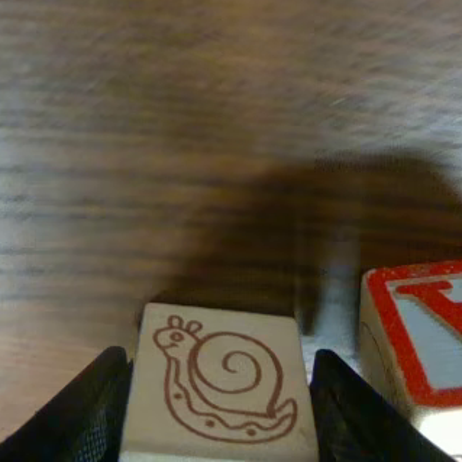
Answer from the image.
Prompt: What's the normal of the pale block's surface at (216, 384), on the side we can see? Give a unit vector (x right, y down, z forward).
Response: [0.13, -0.77, -0.62]

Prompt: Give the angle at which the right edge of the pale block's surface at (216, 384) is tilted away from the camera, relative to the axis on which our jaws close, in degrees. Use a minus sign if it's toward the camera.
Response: 6

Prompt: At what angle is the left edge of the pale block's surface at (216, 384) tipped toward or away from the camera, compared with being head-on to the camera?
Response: toward by 8 deg

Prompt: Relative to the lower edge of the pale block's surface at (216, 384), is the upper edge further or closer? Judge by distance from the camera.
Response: further

